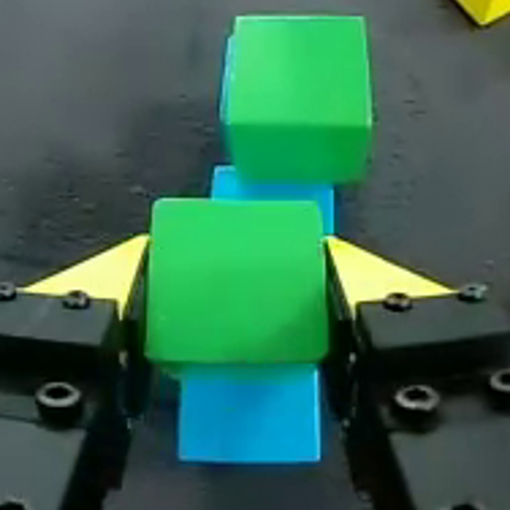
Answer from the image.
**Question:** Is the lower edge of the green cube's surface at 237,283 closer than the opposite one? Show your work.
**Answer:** Normal (right, down, forward): x=0.00, y=-0.38, z=-0.92
Result: Yes.

